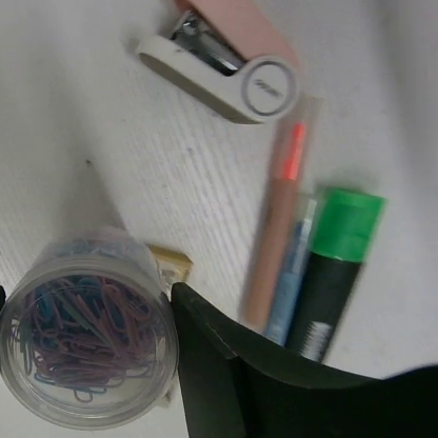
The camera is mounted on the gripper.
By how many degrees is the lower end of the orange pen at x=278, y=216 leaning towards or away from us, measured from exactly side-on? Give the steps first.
Ends: lower x=254, y=330; upper x=304, y=95
Axis, upper to lower (right, down, forward): [-0.17, 0.97, 0.15]
Result: Away by 8°.

